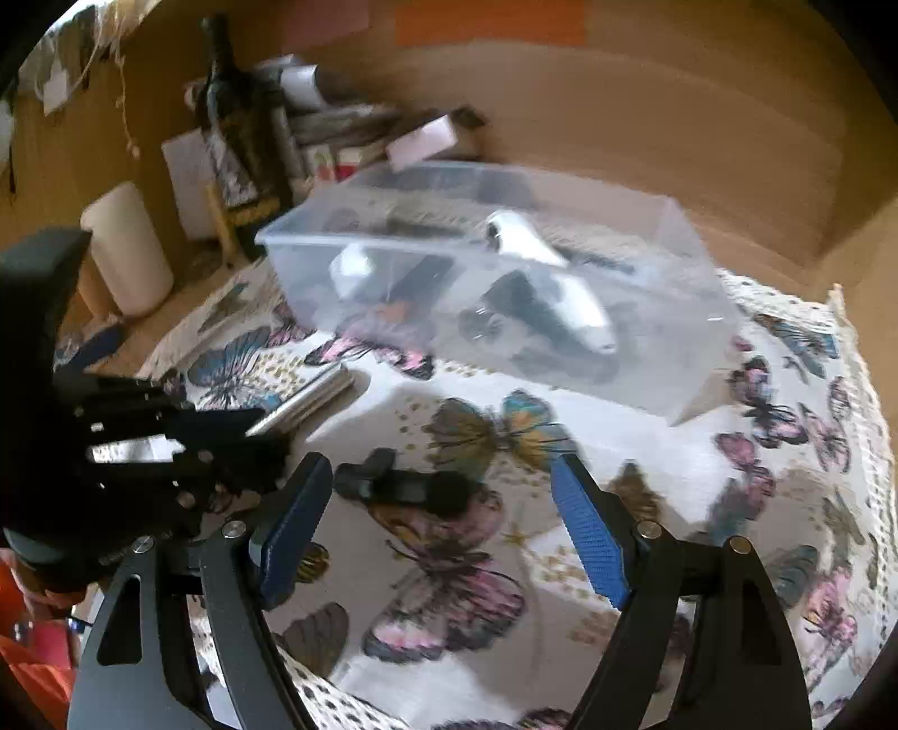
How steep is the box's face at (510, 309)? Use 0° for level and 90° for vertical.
89 deg

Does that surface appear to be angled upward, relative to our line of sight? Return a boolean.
False

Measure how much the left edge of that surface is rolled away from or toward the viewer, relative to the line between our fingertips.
Away by 21 deg

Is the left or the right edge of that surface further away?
Left

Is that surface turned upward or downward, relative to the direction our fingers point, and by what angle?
Down by 37 deg

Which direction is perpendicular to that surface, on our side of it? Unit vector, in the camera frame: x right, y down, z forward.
[-0.34, 0.72, -0.61]

